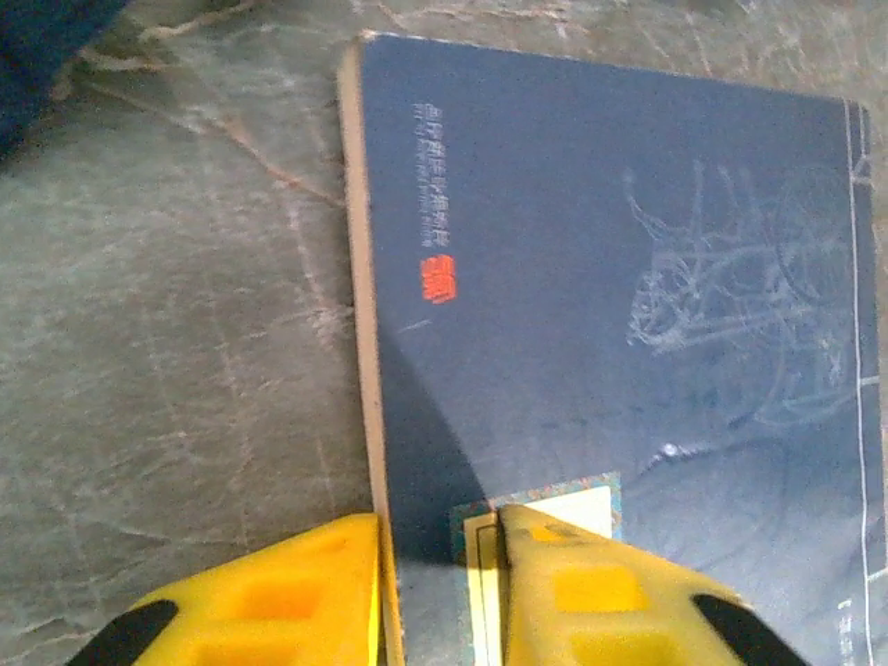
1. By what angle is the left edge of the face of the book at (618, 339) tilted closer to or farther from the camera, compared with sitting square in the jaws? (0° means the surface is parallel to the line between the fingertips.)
25° closer
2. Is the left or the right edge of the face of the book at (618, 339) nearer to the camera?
left
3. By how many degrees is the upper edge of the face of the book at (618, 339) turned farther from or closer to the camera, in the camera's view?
2° closer
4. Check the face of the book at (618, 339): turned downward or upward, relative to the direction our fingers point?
up
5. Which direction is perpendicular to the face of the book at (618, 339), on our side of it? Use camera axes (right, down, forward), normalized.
[0.41, 0.02, -0.91]
